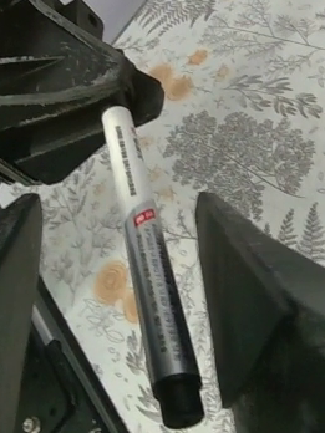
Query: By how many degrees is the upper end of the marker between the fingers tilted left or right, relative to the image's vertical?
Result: left by 13 deg
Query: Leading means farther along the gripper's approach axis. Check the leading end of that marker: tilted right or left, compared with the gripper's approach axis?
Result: left
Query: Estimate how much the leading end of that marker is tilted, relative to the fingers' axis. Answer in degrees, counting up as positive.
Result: -11
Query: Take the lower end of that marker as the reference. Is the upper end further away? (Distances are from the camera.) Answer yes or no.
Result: yes
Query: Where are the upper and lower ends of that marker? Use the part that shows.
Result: 115,106 and 187,427
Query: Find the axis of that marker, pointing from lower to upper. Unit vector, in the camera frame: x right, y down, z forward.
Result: x=-0.19, y=-0.73, z=0.66
